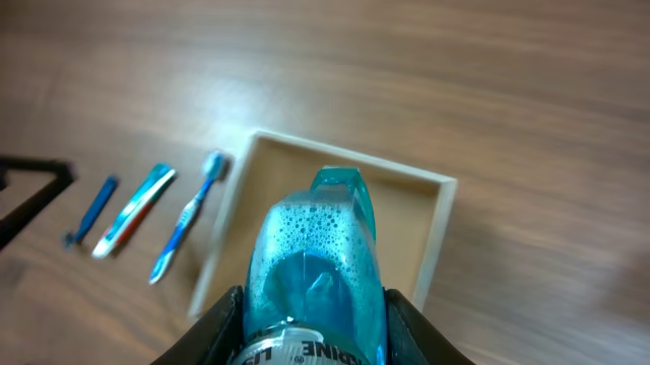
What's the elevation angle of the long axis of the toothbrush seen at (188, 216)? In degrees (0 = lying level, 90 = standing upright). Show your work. Ends: upper (222, 154); lower (150, 284)
Axis, lower to upper (right, down, forward): [0.49, -0.87, 0.01]
Up: [-0.21, -0.15, -0.97]
Result: 1°
